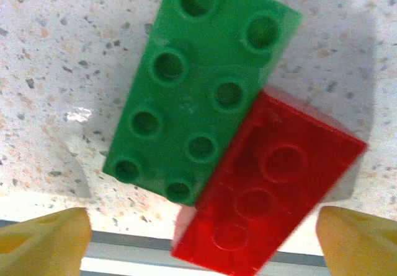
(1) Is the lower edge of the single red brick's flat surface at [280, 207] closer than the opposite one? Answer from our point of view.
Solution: no
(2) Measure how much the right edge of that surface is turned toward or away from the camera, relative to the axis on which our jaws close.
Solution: 3 degrees toward
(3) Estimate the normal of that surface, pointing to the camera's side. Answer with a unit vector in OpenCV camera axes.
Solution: x=-0.07, y=0.39, z=-0.92
